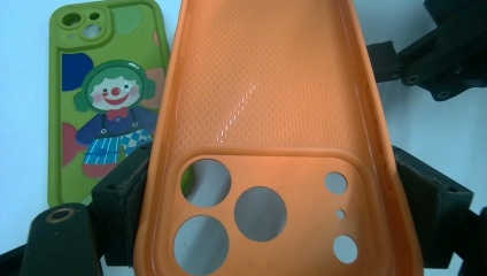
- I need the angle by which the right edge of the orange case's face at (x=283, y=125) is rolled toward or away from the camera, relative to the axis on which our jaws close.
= Away by 2 deg
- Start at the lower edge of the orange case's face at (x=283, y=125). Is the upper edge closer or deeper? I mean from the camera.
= Deeper
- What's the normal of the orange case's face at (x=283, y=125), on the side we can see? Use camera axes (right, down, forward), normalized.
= [0.03, -0.42, -0.91]
